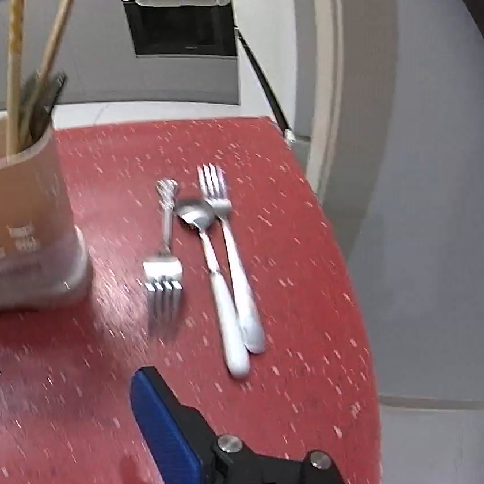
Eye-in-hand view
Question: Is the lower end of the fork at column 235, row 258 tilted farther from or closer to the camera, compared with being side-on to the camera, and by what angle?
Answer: 43° closer to the camera

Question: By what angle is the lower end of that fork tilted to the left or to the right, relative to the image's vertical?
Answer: 14° to the right

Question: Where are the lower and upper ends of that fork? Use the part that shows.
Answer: column 253, row 354 and column 205, row 164

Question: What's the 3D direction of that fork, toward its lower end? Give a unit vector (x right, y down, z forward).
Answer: x=0.22, y=0.71, z=-0.67

